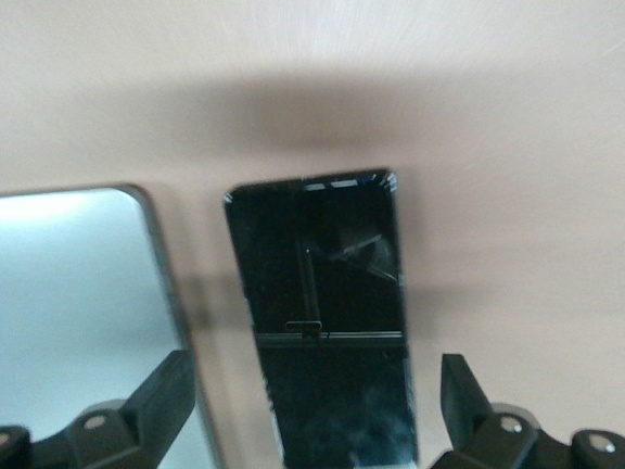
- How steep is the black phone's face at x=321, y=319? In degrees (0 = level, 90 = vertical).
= 1°
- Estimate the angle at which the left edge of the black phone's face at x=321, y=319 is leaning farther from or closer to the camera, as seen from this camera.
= 5° farther
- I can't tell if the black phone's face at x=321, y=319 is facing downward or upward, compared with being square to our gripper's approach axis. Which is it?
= down
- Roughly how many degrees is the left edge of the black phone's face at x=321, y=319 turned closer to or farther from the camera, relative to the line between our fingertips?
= 2° farther
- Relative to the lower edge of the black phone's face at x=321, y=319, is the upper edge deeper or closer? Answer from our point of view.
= closer
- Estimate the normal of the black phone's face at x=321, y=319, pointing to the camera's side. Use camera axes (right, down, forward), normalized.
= x=-0.10, y=0.36, z=-0.93
